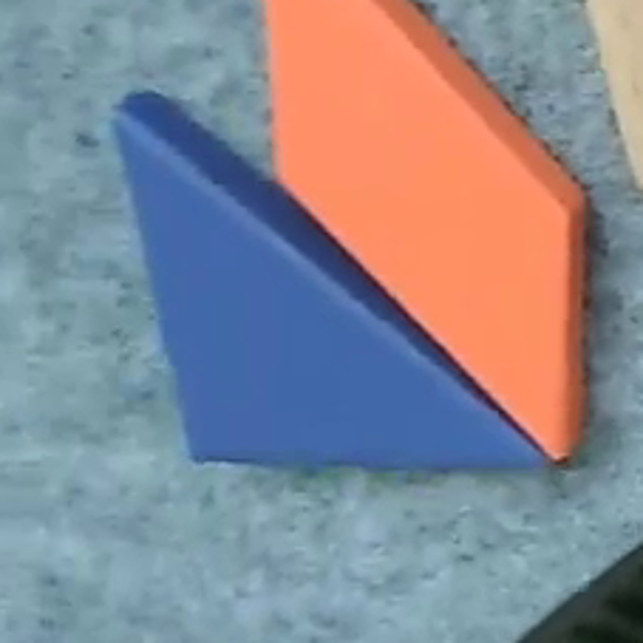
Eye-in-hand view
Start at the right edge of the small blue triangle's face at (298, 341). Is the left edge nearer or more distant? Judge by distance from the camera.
more distant
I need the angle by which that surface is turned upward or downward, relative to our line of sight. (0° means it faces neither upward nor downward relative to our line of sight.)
down by 25 deg
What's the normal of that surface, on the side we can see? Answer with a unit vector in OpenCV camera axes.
[-0.39, 0.38, -0.84]
